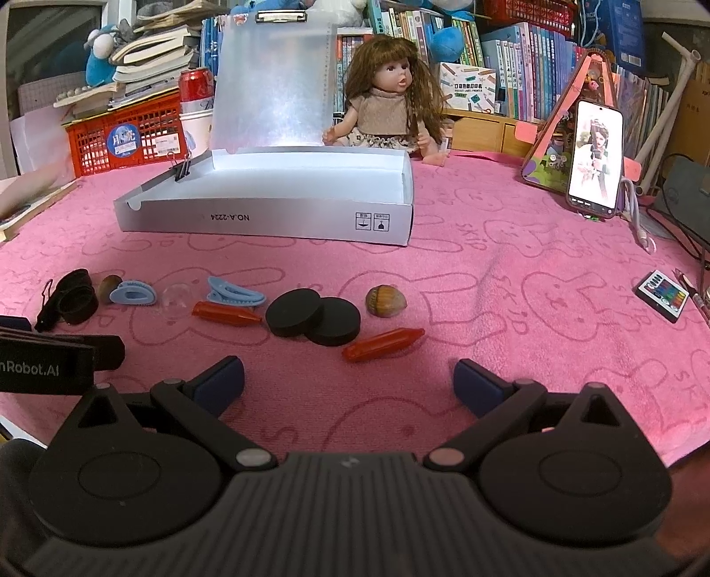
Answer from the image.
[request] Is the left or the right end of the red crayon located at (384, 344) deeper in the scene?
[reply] The right end
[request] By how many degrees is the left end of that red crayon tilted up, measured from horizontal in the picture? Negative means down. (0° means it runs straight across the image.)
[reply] -19
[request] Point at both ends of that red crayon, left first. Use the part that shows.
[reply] (343, 358) and (424, 330)
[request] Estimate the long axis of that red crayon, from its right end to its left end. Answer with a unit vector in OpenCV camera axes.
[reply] [-0.92, 0.25, -0.30]
